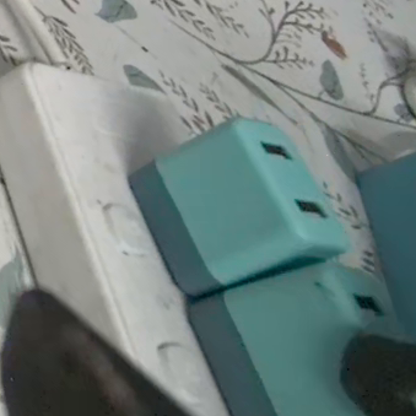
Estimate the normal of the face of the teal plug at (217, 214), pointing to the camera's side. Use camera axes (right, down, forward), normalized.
x=-0.57, y=-0.01, z=-0.82

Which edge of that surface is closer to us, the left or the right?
the right edge

